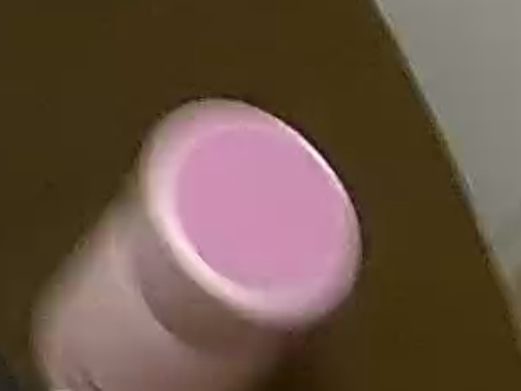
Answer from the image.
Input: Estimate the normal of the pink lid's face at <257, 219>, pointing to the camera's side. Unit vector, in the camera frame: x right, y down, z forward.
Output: x=0.43, y=-0.54, z=-0.72
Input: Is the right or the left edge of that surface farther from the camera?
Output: Right
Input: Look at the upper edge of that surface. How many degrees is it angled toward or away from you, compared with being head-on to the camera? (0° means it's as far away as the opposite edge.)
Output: Away by 36 deg
